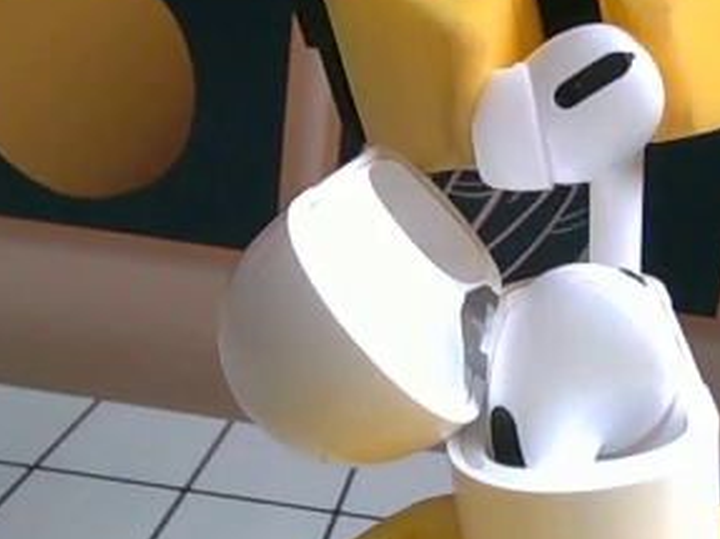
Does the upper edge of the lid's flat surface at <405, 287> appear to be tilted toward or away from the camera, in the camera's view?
Away
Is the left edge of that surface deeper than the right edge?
No
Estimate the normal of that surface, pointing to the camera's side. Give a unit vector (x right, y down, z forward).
x=0.64, y=-0.58, z=-0.50
